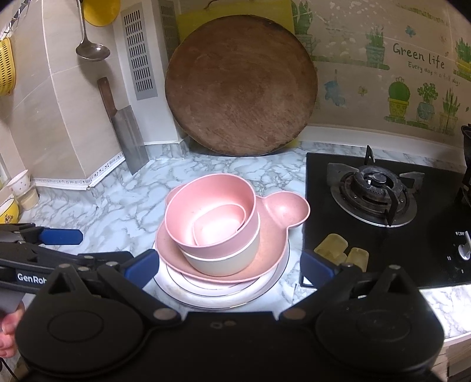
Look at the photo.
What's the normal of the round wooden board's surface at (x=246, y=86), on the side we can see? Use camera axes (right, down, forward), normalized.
[-0.16, 0.61, -0.77]

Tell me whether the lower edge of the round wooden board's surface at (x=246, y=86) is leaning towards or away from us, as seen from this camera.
away

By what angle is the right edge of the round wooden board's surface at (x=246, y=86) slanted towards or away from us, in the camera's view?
towards by 7 degrees

